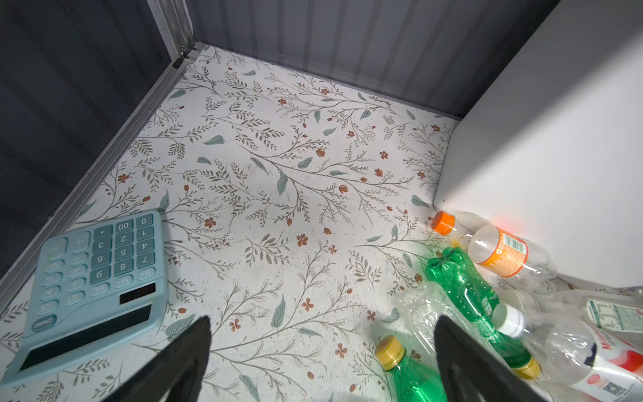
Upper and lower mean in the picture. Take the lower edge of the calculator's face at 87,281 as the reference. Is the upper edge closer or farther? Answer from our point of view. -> Farther.
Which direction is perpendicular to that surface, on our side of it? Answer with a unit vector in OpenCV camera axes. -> (0.13, -0.56, -0.82)
